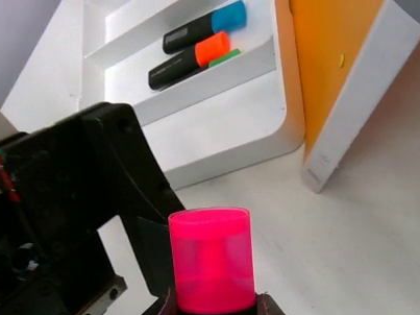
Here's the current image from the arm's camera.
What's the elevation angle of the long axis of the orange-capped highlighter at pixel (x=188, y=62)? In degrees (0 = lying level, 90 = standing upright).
2 degrees
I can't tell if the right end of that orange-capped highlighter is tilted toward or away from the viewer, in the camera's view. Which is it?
toward
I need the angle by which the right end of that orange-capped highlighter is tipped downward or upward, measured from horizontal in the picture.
up by 29 degrees
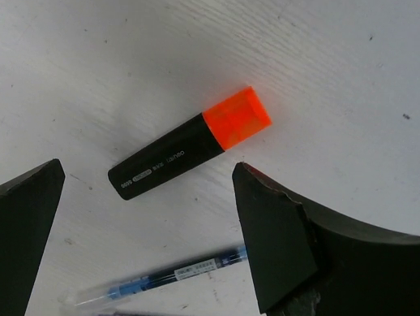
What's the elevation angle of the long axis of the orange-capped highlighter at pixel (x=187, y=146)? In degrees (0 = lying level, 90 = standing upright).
3 degrees
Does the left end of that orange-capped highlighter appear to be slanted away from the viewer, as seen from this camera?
yes
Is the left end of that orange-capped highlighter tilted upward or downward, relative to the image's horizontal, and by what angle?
down by 30 degrees
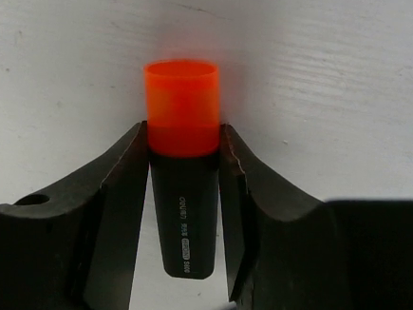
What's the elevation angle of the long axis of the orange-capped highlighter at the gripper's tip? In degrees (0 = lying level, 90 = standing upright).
1 degree
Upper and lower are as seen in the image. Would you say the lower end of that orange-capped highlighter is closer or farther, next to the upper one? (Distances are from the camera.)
farther
